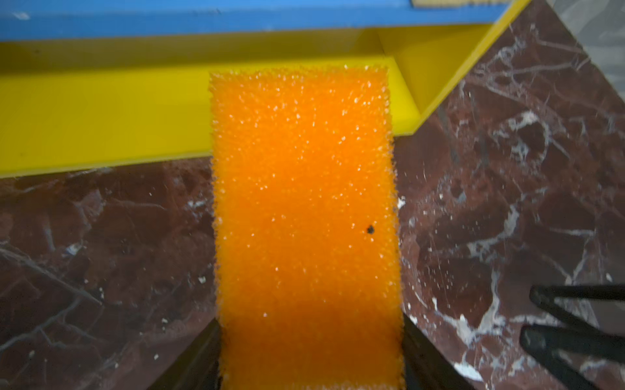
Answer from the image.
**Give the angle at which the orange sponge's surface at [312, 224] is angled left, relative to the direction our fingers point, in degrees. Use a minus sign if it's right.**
-2

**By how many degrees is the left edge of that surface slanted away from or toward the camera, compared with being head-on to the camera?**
Toward the camera by 2 degrees

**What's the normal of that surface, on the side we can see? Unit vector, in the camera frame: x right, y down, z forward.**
x=0.04, y=-0.06, z=-1.00

